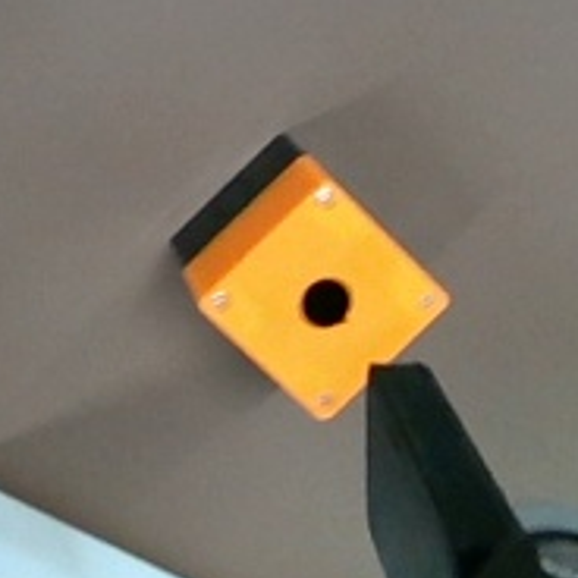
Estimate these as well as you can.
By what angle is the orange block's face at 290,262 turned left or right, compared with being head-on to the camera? 17° right
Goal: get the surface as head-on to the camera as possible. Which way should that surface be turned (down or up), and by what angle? Turn it 24° up
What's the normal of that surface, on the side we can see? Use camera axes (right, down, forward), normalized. [0.27, 0.41, -0.87]
